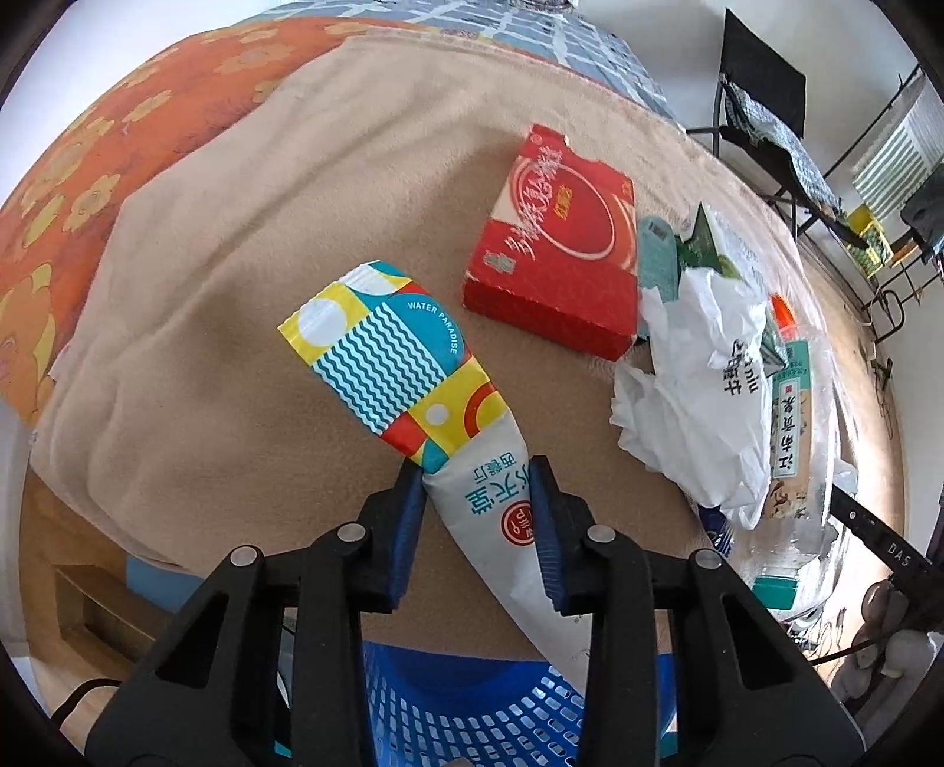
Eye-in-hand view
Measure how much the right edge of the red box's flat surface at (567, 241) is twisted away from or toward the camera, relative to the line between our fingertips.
9 degrees away.

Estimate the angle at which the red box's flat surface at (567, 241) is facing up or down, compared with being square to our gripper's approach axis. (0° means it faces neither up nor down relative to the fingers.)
37 degrees up.

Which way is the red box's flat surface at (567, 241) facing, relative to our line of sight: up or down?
Up.

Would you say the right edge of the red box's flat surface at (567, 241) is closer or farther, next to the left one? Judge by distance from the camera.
Farther.

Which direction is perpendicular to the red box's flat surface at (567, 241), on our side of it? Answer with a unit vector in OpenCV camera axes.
x=0.16, y=-0.34, z=-0.92

